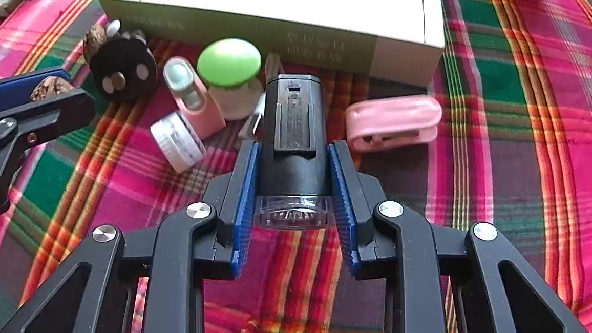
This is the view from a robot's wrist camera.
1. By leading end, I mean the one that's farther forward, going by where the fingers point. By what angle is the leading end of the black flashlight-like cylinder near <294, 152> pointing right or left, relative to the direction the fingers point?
left by 1 degree
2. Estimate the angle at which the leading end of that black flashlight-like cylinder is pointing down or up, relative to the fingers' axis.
up by 32 degrees
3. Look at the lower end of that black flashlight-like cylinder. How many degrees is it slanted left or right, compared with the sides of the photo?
right by 1 degree
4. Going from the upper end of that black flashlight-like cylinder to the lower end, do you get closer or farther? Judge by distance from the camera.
closer
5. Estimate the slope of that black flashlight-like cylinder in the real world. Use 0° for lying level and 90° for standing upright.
2 degrees
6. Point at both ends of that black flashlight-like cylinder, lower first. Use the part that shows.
<296, 229> and <292, 74>
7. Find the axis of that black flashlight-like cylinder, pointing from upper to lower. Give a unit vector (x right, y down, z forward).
(0.02, 0.90, -0.44)
